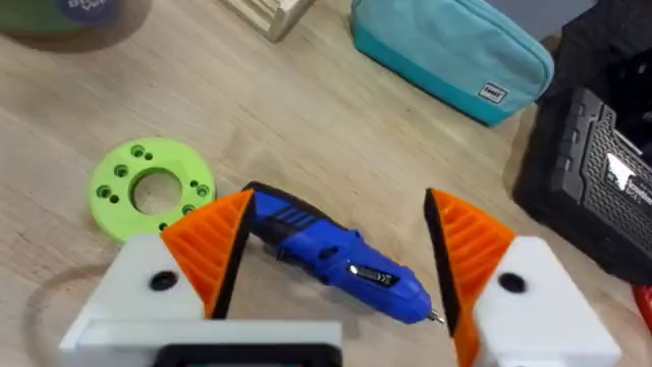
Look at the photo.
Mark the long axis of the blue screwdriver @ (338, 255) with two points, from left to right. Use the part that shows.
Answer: (241, 192) and (442, 323)
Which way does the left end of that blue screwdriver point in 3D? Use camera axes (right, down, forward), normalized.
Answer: (-0.83, -0.55, -0.10)
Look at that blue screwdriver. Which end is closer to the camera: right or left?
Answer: left
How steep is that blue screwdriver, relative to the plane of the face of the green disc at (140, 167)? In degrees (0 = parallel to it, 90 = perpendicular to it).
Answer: 6°
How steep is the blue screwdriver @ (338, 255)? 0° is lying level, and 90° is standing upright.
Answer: 6°
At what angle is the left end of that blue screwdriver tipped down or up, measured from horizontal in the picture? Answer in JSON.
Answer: {"direction": "up", "degrees": 33}
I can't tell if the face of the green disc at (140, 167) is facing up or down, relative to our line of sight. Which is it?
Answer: up
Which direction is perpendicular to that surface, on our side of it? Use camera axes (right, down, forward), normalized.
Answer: (0.36, -0.19, -0.91)
